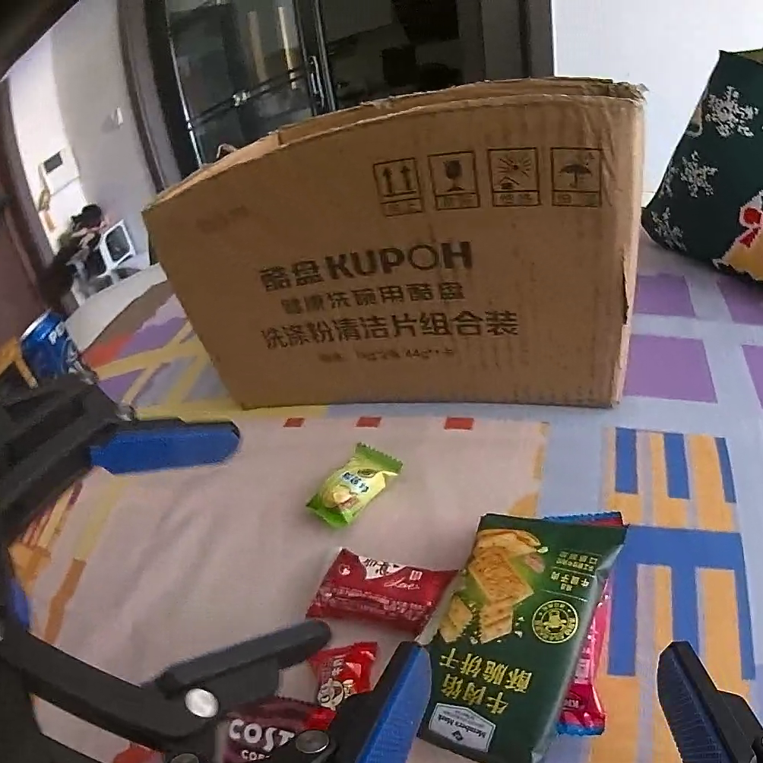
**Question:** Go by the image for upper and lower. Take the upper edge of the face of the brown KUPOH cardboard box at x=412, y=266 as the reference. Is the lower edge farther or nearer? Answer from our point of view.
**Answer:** Farther

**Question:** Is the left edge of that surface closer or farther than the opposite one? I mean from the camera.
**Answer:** Farther

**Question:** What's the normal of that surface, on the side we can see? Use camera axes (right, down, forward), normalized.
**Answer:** x=-0.31, y=0.67, z=-0.67

